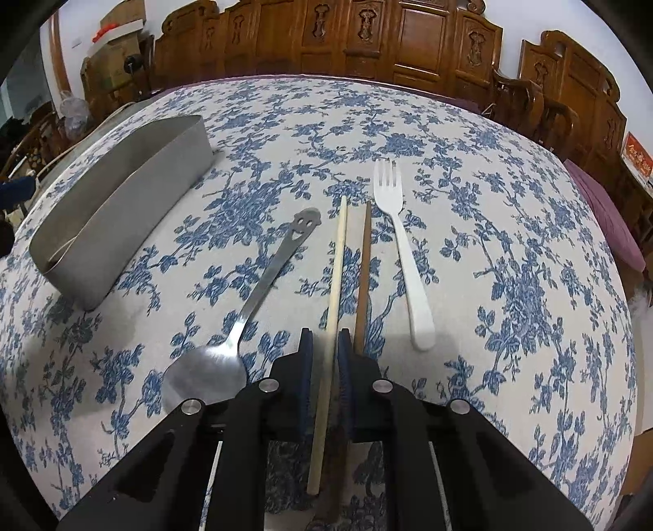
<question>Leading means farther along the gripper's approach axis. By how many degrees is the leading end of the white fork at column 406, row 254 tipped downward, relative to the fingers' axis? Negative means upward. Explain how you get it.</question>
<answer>Ends: upper column 376, row 160; lower column 426, row 350
Axis, lower to upper (right, down, forward): x=-0.02, y=-0.80, z=0.59
Fingers: x=-0.01, y=-0.22, z=0.98
Result: -41</answer>
